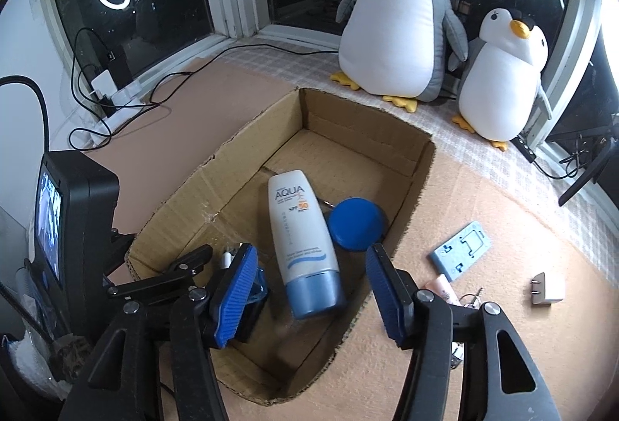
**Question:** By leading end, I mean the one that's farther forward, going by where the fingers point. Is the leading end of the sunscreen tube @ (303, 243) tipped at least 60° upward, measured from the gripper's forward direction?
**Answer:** Nope.

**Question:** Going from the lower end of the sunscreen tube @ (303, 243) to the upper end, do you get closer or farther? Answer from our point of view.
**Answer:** Farther.

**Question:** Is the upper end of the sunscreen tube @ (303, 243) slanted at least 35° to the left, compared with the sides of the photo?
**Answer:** Nope.

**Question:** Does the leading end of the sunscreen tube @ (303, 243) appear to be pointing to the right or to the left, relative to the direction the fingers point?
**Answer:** Left.

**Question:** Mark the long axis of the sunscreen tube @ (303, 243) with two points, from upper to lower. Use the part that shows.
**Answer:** (285, 172) and (321, 313)

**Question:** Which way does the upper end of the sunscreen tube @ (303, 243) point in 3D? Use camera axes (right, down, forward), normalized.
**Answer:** [-0.23, -0.80, 0.55]

